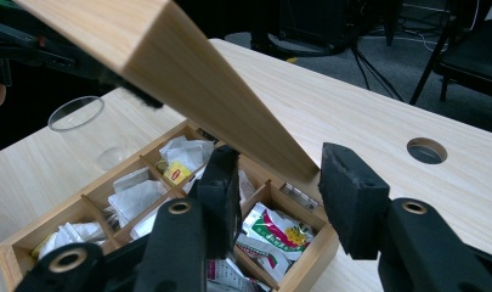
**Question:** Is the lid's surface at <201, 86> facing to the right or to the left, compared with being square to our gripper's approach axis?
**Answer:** right

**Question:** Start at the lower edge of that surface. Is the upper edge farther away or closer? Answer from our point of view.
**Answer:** closer

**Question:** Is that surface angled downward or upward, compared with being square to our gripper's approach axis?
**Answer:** down

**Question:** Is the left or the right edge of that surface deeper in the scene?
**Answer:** right

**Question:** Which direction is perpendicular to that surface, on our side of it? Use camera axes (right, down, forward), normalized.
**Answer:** x=0.62, y=0.46, z=-0.63

